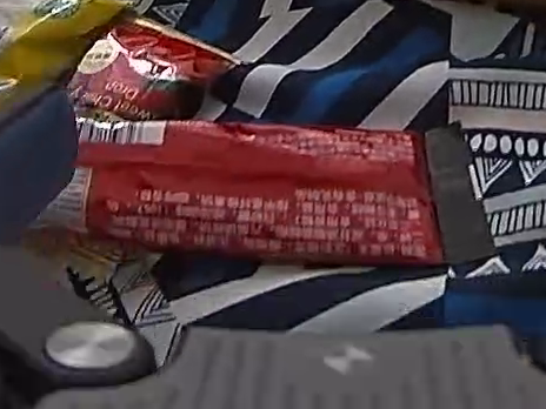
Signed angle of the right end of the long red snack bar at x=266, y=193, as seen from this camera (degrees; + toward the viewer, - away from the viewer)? 1
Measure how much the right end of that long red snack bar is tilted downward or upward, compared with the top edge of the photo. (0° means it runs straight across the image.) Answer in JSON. {"direction": "down", "degrees": 2}
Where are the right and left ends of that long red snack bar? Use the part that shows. x=493, y=195 and x=41, y=177
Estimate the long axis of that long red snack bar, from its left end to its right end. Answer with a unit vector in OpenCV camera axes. (1.00, 0.03, -0.01)
